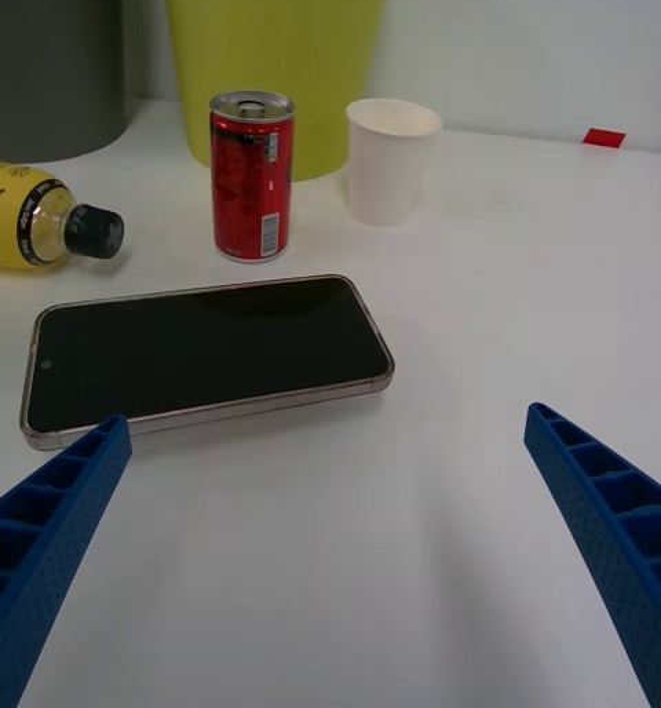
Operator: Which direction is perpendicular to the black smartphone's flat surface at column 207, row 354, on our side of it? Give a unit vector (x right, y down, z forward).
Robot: (0.07, -0.68, -0.73)
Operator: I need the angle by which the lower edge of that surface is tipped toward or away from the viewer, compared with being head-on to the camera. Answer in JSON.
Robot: {"direction": "toward", "degrees": 43}
